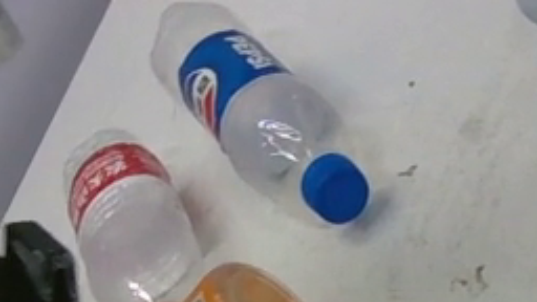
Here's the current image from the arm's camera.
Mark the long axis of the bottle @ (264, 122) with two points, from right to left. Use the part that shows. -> (361, 212) and (156, 22)
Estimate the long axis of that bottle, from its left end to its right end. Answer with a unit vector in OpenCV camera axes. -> (0.45, 0.41, -0.79)
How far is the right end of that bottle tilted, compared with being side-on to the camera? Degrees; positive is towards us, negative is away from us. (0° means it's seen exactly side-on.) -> 55
